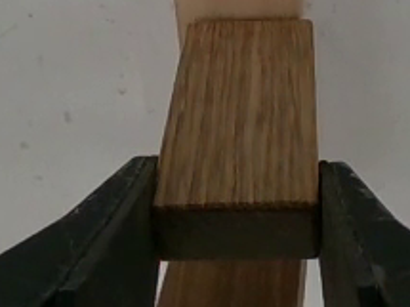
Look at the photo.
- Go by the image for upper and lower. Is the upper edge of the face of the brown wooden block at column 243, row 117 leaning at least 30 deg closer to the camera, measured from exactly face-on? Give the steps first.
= Normal (right, down, forward): (-0.08, -0.73, -0.68)
Result: no
